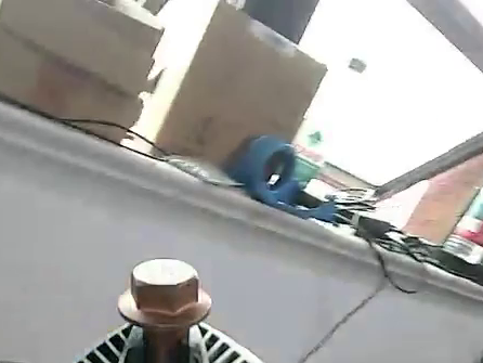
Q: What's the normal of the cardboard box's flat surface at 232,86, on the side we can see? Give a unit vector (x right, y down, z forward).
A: [0.54, 0.29, -0.79]
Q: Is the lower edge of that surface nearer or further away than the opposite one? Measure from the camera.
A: Further away.
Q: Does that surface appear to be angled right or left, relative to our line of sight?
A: Right.
